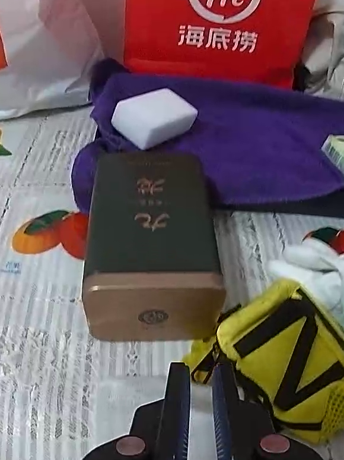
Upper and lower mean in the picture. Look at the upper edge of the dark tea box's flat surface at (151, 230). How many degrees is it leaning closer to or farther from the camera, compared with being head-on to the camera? 42 degrees farther from the camera
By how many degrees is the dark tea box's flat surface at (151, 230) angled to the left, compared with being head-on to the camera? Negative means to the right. -2
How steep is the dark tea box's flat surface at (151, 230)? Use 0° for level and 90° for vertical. 0 degrees
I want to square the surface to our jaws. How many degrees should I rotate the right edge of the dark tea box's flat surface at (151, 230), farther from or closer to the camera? turn it 7 degrees closer to the camera
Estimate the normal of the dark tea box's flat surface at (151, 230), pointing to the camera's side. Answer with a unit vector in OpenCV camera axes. (0.08, -0.67, -0.74)
